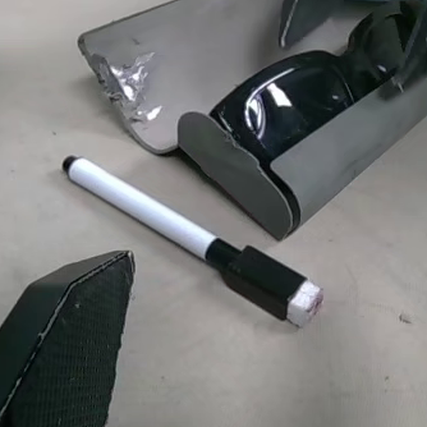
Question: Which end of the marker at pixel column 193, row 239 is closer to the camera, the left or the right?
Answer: Right

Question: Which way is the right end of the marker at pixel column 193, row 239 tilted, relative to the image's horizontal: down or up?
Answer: Down

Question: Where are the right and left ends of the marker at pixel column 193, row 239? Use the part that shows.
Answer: column 315, row 314 and column 64, row 160

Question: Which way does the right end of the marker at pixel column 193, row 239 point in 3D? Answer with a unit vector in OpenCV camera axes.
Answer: [0.77, 0.45, -0.46]

